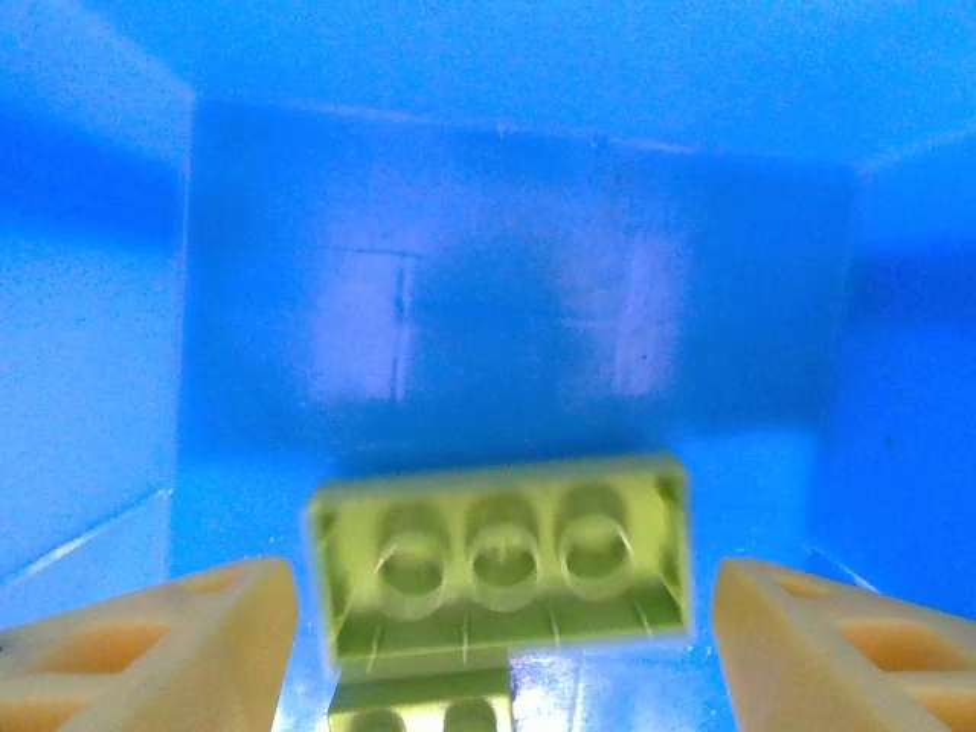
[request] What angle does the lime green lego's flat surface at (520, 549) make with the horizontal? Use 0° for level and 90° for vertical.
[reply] 2°
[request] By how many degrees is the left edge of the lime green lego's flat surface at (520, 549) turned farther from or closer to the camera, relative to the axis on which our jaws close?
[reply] 4° closer
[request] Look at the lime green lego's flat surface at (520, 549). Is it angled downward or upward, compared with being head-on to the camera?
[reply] down
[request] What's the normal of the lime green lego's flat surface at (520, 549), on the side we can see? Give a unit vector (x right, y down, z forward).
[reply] [0.04, 0.14, -0.99]
